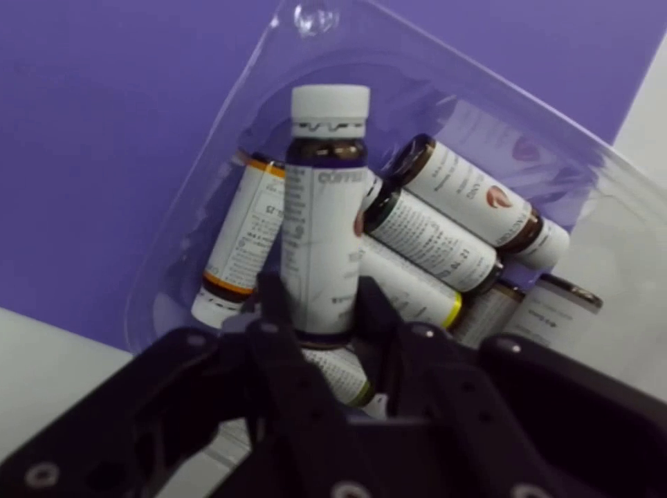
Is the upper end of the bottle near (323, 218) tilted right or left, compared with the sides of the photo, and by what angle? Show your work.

Ends: upper (330, 84); lower (317, 347)
Result: Right by 3°.

